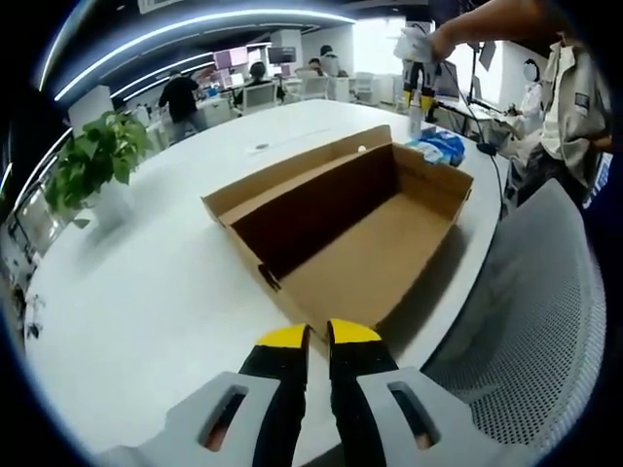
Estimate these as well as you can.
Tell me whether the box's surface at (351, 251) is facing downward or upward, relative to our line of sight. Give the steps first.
Normal (right, down, forward): (-0.07, -0.68, -0.73)
Result: Upward.
